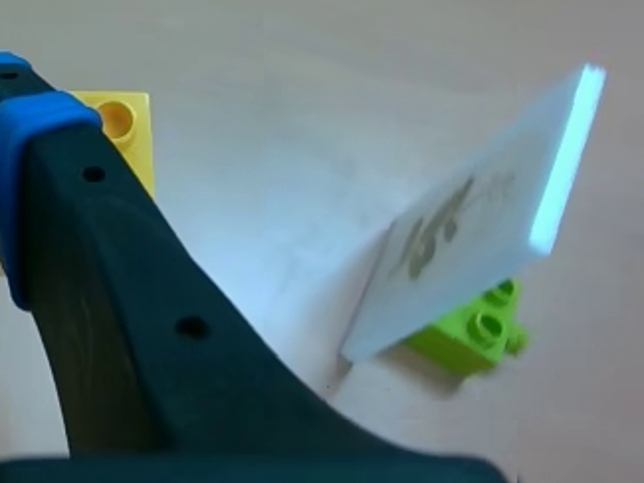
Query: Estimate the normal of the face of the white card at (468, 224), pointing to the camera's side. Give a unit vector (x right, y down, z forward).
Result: (-0.84, -0.52, -0.17)
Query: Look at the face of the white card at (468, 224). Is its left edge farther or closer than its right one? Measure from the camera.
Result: Farther.
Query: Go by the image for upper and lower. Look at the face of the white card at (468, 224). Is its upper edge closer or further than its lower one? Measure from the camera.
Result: Further.
